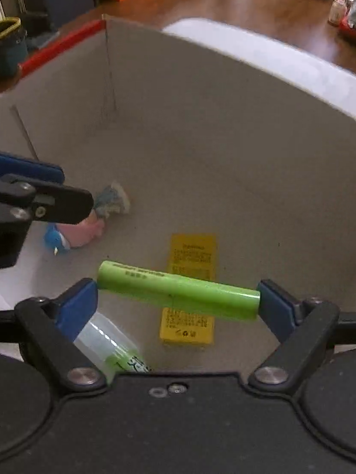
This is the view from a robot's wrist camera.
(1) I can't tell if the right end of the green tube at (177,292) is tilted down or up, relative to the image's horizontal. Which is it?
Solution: down
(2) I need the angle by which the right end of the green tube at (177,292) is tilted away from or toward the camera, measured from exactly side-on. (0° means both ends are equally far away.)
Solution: toward by 3°
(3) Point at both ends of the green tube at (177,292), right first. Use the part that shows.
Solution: (258,308) and (98,272)
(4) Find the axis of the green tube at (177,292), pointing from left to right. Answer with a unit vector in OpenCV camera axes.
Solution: [0.97, 0.21, -0.09]
